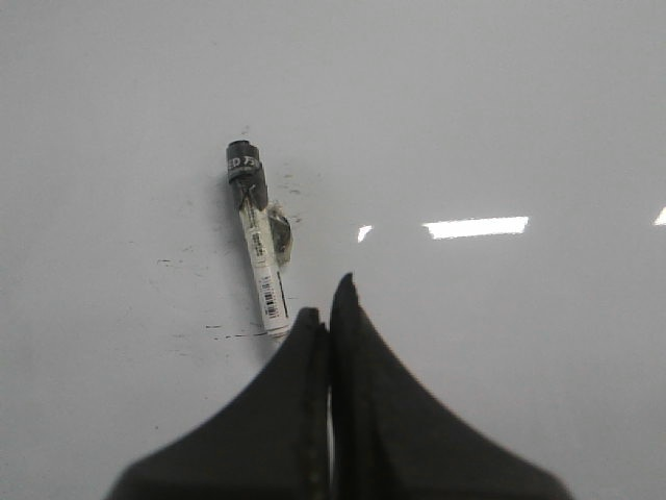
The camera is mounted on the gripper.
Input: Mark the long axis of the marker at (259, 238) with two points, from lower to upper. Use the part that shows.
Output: (278, 336) and (240, 140)
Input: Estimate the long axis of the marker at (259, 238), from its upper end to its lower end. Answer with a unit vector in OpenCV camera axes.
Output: [0.19, 0.98, 0.03]
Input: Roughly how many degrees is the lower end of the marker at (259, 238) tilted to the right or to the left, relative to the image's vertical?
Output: right by 11 deg
